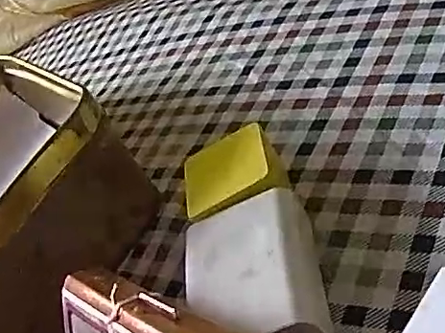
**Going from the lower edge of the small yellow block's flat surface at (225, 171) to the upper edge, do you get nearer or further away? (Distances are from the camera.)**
Further away.

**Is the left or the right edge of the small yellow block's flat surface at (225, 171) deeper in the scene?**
The left edge.

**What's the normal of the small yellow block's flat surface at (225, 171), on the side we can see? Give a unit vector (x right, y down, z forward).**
(-0.50, -0.66, -0.57)

